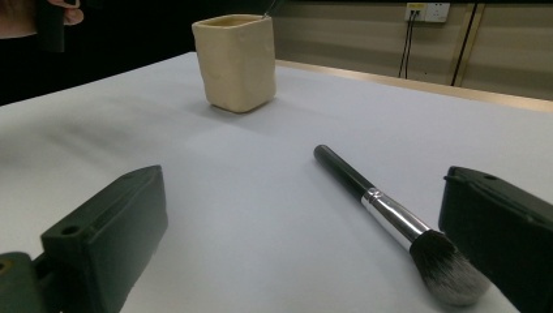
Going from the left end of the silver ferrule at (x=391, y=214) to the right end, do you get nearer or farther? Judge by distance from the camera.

Nearer

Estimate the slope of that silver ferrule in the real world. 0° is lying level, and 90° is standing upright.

2°

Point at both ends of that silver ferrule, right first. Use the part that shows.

(x=419, y=239) and (x=366, y=191)

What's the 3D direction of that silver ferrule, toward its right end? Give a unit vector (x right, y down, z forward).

(0.37, 0.46, -0.80)

